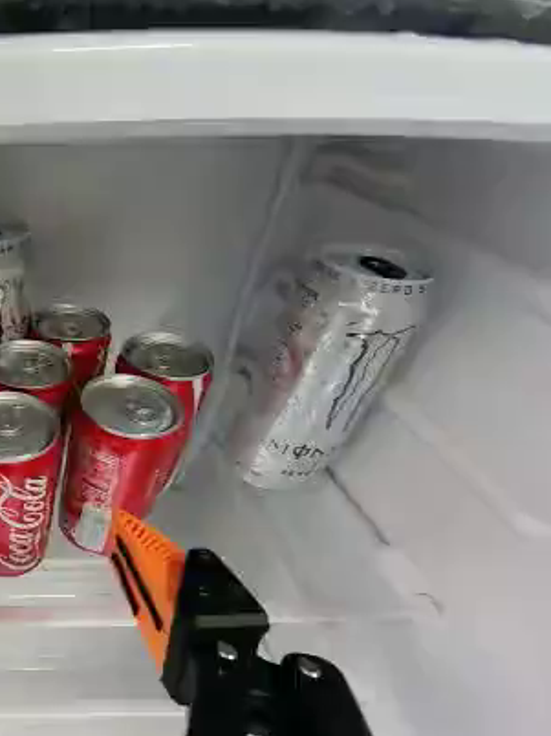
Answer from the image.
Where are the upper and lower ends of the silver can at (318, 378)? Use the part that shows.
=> (386, 249) and (259, 487)
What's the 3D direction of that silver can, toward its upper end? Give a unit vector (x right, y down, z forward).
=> (0.31, -0.85, -0.43)
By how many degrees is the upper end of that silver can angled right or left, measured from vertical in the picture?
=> 28° right.
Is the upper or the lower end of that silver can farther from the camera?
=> Lower.
